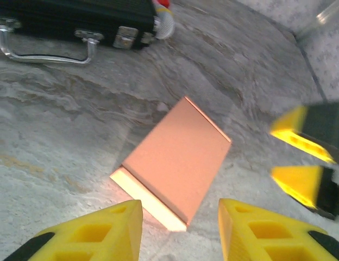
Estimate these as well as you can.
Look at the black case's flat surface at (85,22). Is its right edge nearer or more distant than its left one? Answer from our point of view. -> More distant.
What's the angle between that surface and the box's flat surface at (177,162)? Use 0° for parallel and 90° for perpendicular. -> 84 degrees.
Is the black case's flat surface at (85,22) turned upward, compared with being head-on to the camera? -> No.
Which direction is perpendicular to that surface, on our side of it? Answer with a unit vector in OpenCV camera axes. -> (0.33, 0.87, -0.36)
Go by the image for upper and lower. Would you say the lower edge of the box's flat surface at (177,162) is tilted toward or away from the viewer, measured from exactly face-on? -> Toward the viewer.
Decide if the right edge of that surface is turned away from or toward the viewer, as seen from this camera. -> Away from the viewer.
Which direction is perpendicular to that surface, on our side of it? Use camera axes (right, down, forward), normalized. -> (0.46, -0.39, -0.80)
